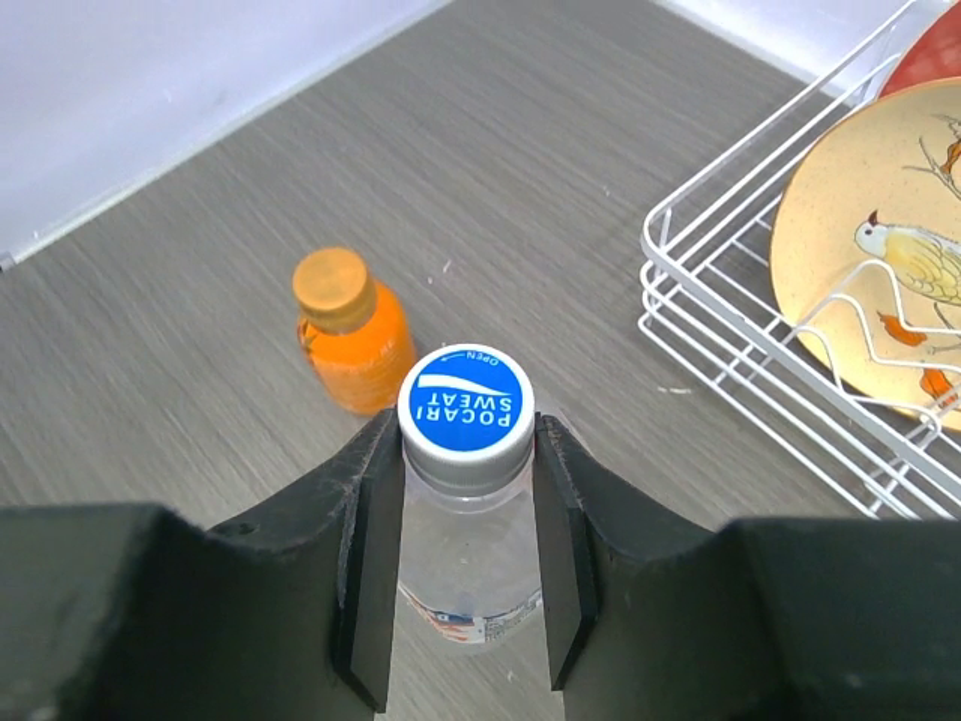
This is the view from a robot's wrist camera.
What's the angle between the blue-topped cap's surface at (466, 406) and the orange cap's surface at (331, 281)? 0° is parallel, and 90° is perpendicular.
6 deg.
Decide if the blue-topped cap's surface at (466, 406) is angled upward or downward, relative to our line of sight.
Upward.
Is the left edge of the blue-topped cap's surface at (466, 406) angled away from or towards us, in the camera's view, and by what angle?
Away from us by 3 deg.
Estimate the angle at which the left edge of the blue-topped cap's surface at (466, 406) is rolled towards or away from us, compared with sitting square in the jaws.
Away from us by 1 deg.
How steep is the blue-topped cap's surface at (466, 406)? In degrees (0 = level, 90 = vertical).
3 deg.
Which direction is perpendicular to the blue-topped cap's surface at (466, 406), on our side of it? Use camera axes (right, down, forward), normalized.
[-0.02, -0.51, -0.86]
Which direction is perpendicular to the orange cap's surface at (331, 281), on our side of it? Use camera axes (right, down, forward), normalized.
[-0.04, -0.41, -0.91]
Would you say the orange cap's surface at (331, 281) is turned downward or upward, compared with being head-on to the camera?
Upward.
